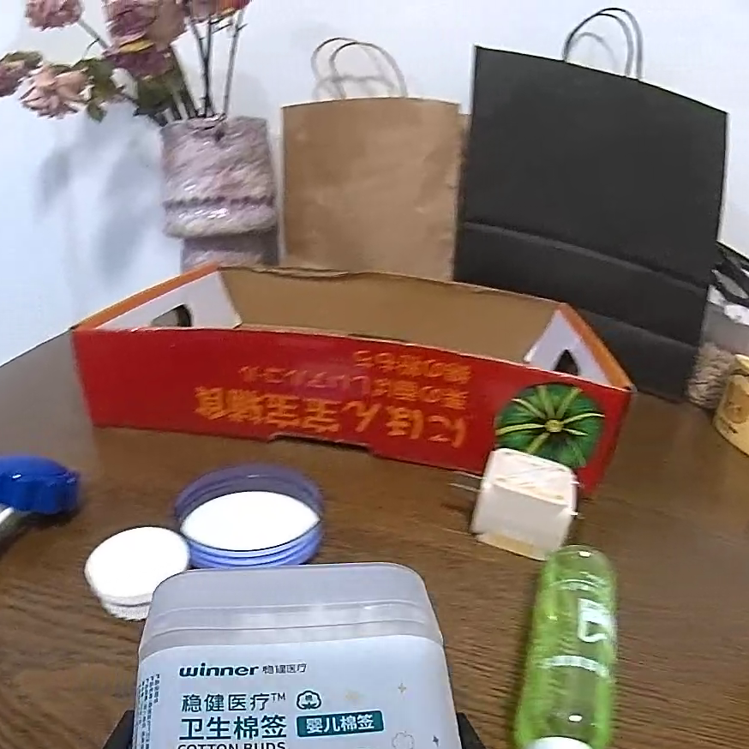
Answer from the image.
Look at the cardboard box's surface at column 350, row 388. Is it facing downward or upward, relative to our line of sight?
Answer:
Down.
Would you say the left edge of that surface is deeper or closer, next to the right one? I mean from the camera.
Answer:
Deeper.
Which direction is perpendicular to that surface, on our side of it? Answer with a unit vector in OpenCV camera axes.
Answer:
x=-0.16, y=0.39, z=-0.91
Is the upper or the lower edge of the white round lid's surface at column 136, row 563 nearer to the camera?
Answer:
Lower.
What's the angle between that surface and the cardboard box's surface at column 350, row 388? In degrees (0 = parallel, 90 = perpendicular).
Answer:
90°.
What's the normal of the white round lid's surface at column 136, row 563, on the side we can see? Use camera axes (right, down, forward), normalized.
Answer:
x=0.07, y=-0.91, z=-0.40
